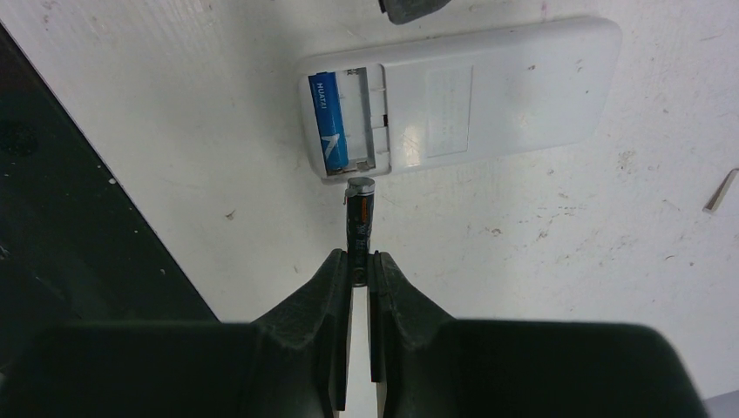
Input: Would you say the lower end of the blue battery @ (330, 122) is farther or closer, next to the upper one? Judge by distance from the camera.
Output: farther
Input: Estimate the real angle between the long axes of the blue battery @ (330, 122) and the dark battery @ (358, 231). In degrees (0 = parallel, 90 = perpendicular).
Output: 19 degrees
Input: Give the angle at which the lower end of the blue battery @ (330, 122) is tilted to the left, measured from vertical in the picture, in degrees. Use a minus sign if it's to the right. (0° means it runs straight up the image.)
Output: -9
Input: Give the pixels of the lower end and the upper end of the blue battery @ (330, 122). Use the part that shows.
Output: (337, 170) and (321, 72)
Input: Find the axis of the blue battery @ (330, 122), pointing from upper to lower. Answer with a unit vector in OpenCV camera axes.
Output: [0.08, 0.75, 0.65]
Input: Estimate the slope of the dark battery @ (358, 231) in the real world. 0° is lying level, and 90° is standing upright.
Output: 13 degrees
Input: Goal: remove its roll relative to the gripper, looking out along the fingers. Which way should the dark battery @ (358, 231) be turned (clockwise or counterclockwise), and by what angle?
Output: turn it CCW by 2 degrees
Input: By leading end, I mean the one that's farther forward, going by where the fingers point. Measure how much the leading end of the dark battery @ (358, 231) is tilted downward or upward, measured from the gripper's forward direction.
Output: up by 63 degrees
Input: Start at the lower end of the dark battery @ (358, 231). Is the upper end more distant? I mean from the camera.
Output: no
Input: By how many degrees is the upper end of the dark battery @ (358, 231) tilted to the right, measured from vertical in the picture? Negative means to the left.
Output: 1
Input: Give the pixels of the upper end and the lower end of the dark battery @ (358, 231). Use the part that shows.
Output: (360, 177) and (357, 286)
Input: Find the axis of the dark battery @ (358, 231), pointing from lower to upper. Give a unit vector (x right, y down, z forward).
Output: [0.03, -0.92, -0.40]
